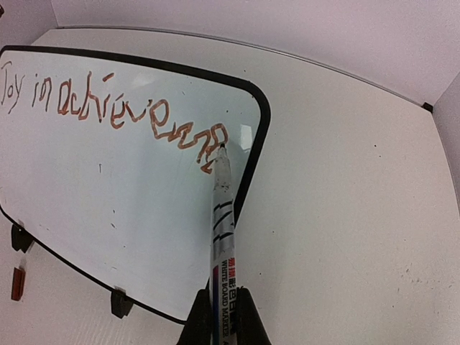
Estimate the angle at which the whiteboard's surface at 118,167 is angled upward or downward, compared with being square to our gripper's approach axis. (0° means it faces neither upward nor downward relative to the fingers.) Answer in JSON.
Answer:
{"direction": "up", "degrees": 10}
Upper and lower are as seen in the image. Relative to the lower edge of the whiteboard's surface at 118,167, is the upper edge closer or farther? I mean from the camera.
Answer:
closer
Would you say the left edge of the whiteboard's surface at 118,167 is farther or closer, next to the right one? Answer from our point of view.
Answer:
farther
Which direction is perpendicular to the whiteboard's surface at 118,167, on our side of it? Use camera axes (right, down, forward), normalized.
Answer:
(-0.18, 0.28, -0.94)
